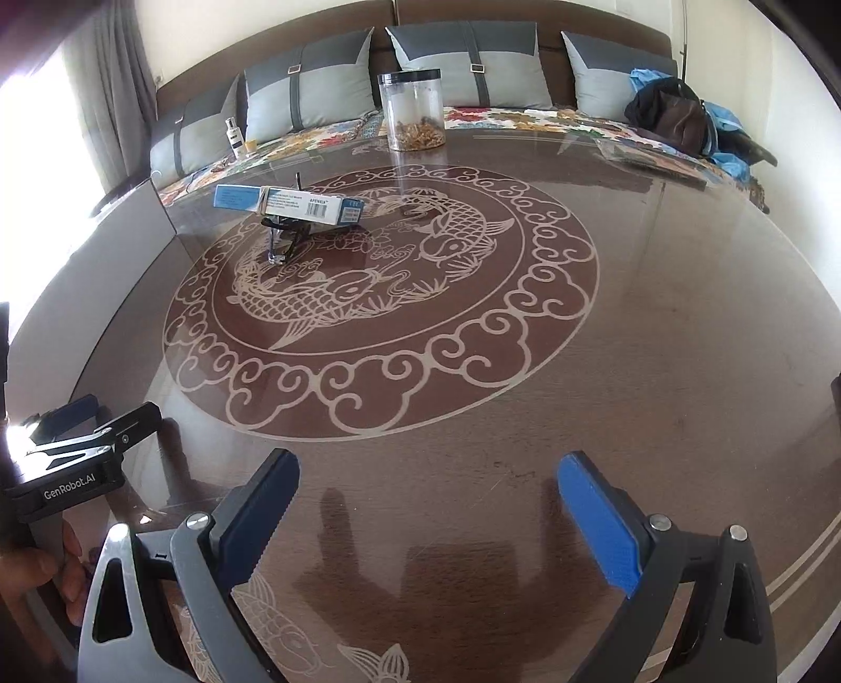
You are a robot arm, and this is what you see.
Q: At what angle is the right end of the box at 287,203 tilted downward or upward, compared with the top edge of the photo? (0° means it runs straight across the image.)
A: Downward by 10 degrees.
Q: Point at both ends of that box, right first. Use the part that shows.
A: 360,217 and 214,193
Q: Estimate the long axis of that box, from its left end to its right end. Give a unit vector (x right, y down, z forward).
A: [0.95, 0.32, -0.06]
